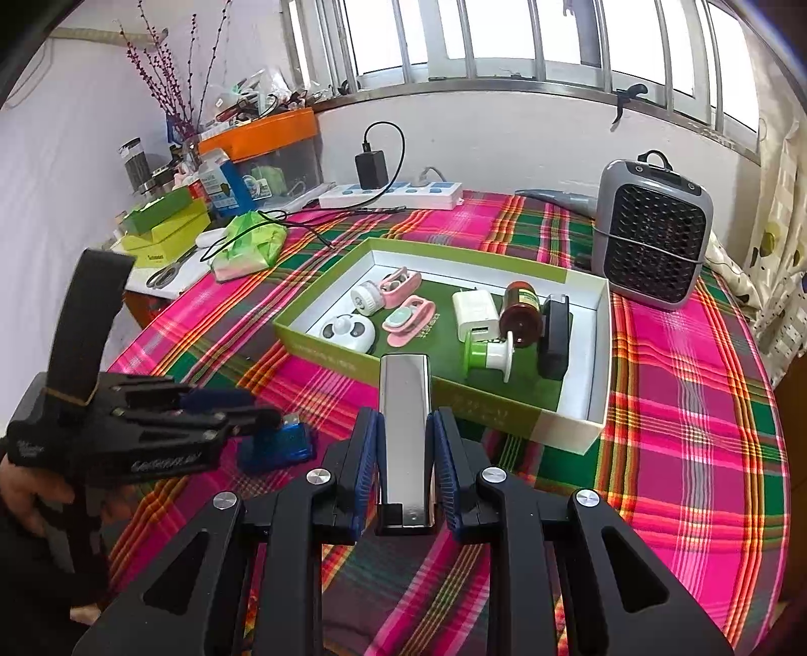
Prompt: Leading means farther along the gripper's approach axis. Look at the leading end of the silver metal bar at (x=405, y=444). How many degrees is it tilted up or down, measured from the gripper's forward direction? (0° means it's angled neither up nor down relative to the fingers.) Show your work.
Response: Ends: upper (x=403, y=353); lower (x=408, y=535)
Axis, lower to upper (right, down, forward): x=-0.03, y=-0.78, z=0.62
Fingers: x=-0.01, y=-0.22, z=0.98
Result: up by 39 deg

